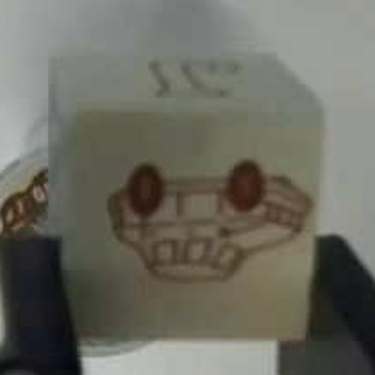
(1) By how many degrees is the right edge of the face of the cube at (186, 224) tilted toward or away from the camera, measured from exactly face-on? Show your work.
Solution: Normal (right, down, forward): [0.12, 0.22, -0.97]
Result: 7° away from the camera
